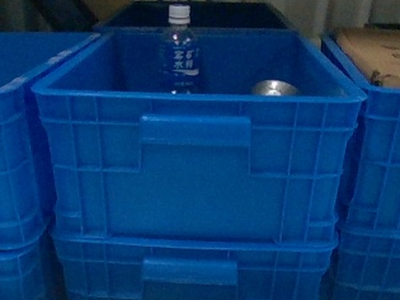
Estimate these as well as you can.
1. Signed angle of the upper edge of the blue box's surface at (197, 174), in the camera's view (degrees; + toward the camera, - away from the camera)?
24
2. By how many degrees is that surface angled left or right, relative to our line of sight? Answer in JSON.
{"direction": "left", "degrees": 2}
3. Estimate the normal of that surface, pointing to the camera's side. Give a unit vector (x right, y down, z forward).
[-0.03, 0.37, -0.93]
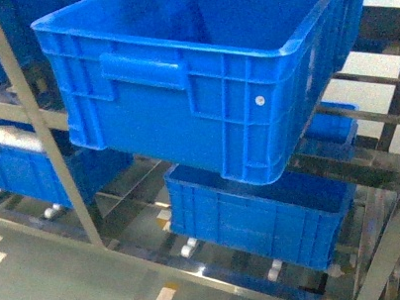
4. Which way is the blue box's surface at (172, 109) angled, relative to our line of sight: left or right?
Left.
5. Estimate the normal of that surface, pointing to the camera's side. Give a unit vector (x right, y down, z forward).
[-0.39, 0.53, -0.75]
